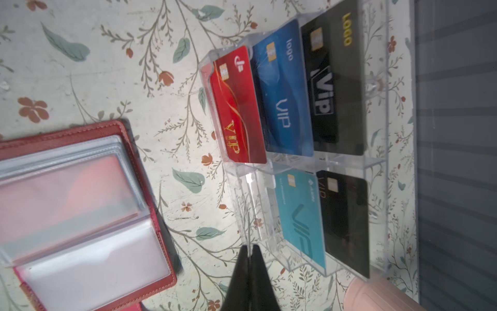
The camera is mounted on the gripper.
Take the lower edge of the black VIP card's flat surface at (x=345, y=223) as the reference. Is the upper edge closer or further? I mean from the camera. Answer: closer
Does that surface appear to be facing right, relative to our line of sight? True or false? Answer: false
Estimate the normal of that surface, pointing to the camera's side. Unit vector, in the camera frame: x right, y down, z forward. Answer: x=-0.81, y=0.31, z=-0.50
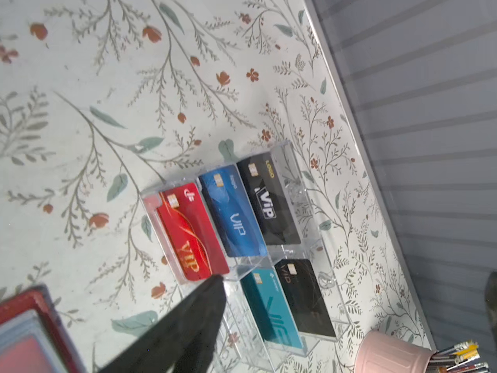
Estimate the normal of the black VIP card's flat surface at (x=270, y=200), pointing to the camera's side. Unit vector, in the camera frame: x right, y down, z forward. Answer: x=-0.66, y=0.40, z=-0.63
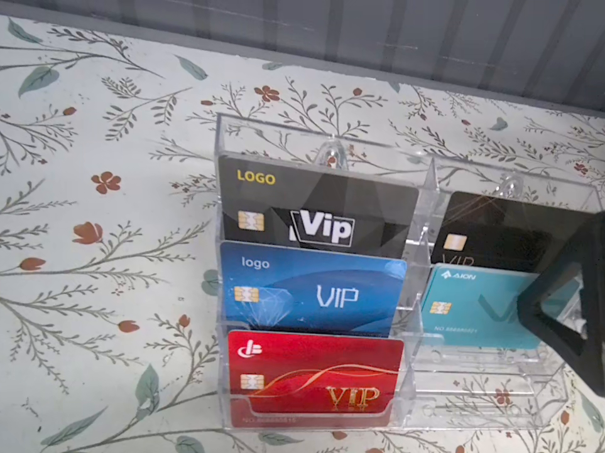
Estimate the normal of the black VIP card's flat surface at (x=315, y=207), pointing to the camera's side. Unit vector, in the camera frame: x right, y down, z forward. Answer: x=-0.01, y=0.53, z=-0.85
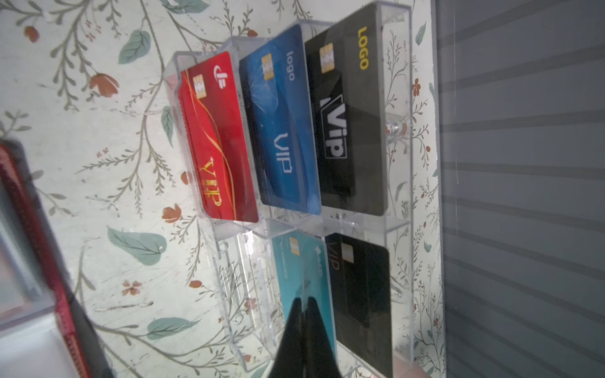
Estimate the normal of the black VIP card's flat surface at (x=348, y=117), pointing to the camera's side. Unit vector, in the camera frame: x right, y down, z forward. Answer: x=-0.70, y=0.26, z=-0.67
